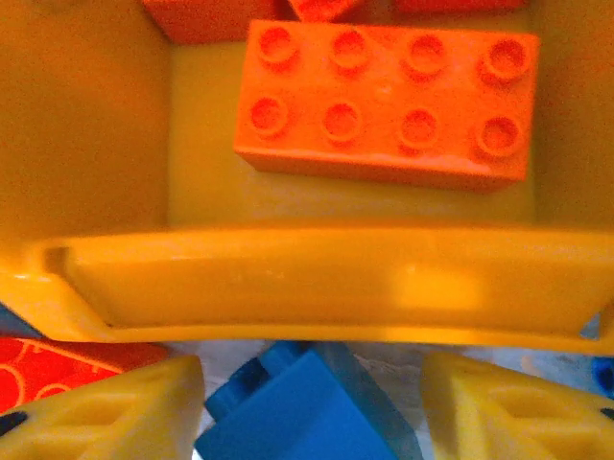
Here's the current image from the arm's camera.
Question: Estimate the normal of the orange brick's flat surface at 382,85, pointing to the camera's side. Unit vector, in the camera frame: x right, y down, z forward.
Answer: [-0.13, -0.03, -0.99]

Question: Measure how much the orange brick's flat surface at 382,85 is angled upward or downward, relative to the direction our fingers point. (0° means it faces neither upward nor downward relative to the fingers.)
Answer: 27° upward

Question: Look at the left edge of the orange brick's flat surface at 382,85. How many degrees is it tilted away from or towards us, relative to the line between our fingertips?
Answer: 7° away from us

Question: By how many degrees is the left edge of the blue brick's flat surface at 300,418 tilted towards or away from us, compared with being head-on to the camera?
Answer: 9° away from us

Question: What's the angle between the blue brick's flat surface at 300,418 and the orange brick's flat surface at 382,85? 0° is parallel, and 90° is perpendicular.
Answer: 4°

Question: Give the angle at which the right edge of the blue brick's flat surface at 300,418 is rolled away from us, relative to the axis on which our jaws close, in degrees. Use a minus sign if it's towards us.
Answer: -7

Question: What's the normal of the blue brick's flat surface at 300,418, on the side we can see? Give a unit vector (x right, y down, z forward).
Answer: [-0.12, -0.09, -0.99]

